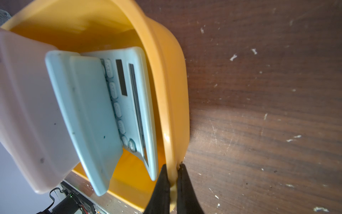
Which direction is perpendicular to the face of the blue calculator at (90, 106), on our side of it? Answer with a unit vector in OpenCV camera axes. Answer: [1.00, -0.04, -0.08]
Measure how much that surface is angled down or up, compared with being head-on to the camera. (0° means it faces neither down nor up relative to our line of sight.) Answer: 4 degrees up
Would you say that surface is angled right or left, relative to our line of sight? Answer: Right
